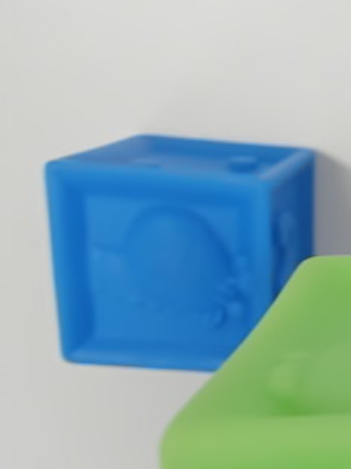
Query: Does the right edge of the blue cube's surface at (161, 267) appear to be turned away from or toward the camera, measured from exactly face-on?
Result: Toward the camera
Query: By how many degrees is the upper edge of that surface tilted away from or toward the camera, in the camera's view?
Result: 17° toward the camera
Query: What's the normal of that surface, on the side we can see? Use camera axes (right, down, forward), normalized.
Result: (-0.37, 0.23, -0.90)
